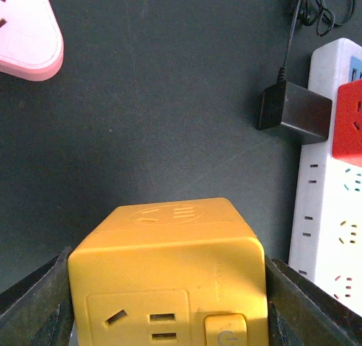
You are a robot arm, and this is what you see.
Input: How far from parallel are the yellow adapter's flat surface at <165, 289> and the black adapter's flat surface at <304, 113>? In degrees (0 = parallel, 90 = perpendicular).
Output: 24°
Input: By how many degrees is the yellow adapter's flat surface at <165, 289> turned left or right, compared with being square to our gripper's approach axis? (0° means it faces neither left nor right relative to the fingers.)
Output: 1° left
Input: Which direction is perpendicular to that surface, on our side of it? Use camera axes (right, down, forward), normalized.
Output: (0.01, -0.02, -1.00)
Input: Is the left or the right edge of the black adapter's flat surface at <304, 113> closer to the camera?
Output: left
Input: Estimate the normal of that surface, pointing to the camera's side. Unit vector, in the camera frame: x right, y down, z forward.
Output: (0.42, -0.03, -0.91)
